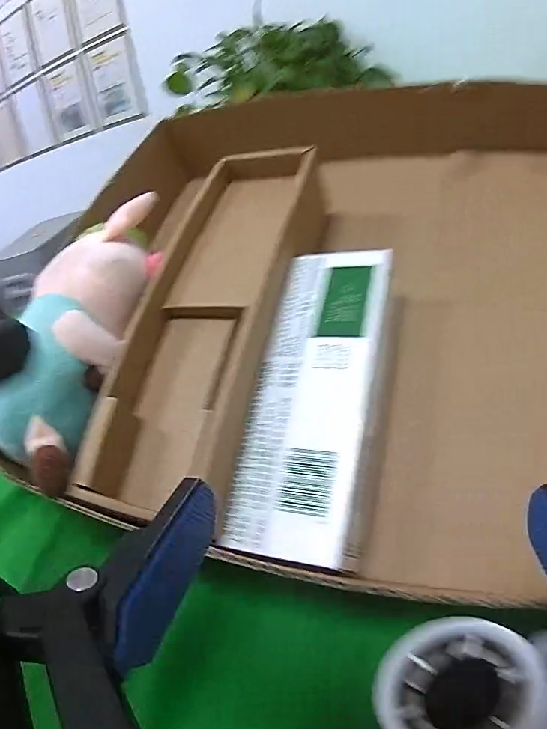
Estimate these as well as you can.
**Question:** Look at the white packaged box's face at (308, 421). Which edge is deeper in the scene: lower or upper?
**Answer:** the upper edge

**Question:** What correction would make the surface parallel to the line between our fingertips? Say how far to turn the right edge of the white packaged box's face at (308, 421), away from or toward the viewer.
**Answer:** turn it 10° away from the viewer

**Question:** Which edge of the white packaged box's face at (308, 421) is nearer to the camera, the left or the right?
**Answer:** the right edge

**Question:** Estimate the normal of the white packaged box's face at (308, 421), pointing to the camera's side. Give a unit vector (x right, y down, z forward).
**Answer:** [-0.34, -0.49, -0.80]

